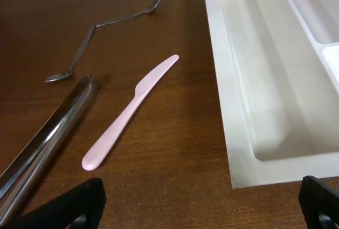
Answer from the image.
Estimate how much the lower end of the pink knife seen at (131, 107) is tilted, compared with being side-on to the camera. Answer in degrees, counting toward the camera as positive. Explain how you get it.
Ends: lower (85, 169); upper (173, 51)
Axis, upper to lower (right, down, forward): [-0.50, 0.80, -0.34]
Result: 18
